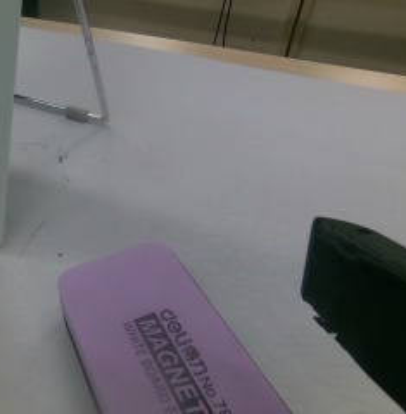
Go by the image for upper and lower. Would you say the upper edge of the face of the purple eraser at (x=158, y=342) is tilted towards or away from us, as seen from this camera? away
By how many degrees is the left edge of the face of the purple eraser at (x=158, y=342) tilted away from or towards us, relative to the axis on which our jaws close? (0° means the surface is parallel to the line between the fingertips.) 3° away
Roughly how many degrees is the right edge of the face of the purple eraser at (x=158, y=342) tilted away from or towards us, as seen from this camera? 4° away
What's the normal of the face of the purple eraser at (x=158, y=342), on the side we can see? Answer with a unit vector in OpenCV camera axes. [0.12, -0.74, -0.66]
